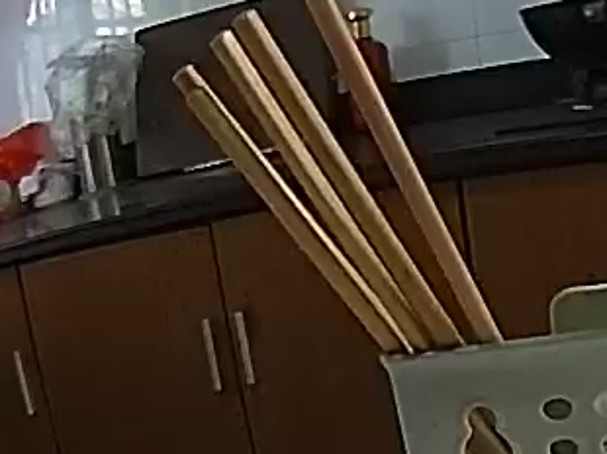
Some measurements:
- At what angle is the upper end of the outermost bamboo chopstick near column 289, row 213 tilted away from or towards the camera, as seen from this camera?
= 10° towards
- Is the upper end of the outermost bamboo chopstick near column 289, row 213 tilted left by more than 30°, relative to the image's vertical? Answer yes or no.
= Yes
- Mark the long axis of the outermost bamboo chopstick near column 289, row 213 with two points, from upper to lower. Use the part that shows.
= column 179, row 70 and column 403, row 355
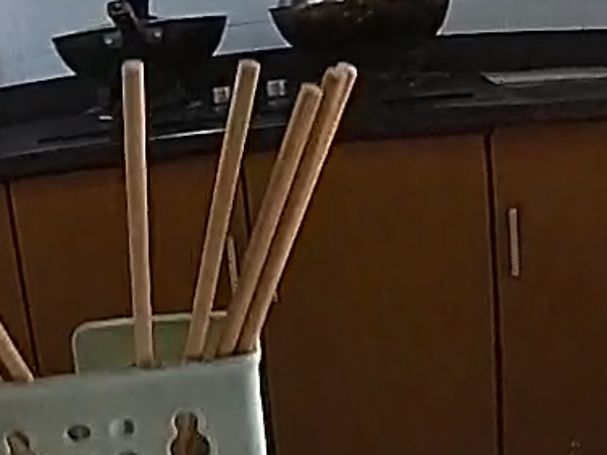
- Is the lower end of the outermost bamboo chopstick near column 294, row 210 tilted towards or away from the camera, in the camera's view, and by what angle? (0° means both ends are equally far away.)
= 29° away
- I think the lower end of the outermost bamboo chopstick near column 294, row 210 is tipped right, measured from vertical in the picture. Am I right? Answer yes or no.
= No
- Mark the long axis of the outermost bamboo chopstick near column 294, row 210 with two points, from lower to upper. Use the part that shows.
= column 242, row 355 and column 348, row 66
